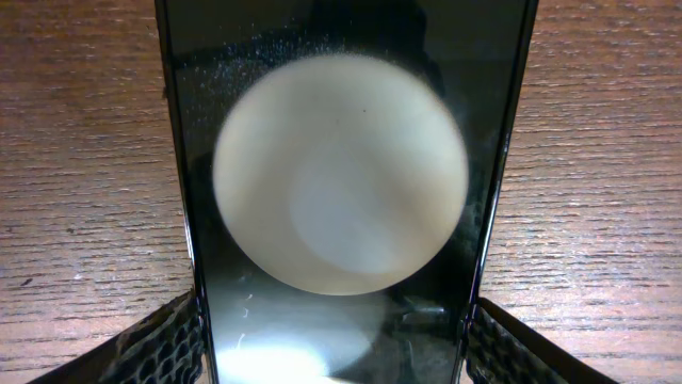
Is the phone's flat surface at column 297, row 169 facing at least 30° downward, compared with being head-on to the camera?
no

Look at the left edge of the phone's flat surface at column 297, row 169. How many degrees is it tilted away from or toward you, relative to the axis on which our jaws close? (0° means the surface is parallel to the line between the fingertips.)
2° toward

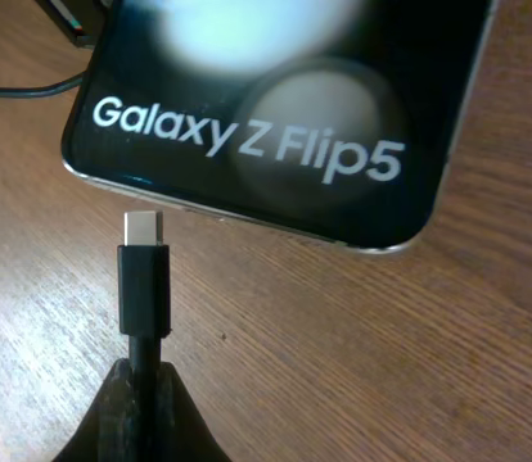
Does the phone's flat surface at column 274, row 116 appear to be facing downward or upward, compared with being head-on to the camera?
up

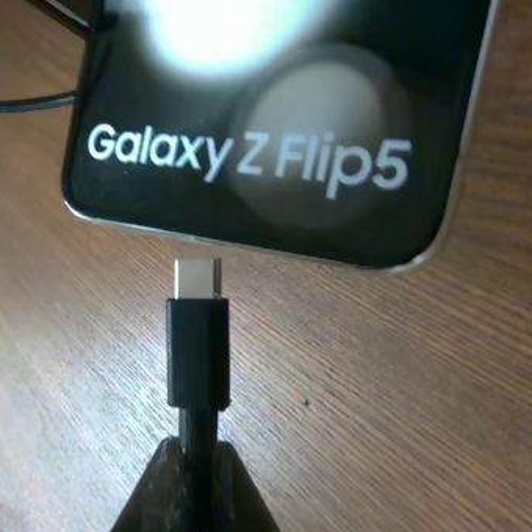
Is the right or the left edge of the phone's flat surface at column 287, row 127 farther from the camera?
left

